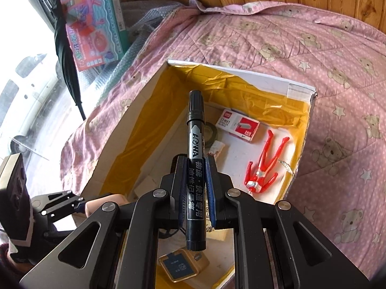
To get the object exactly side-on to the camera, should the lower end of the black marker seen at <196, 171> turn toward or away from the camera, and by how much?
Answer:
Turn it 27° away from the camera.
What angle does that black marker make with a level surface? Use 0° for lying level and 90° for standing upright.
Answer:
9°.
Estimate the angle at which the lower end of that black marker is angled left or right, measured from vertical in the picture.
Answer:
0°.
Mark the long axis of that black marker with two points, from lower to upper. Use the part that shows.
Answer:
<195, 251> and <196, 90>
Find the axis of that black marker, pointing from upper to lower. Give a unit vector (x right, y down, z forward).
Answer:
(-0.02, 0.87, -0.50)
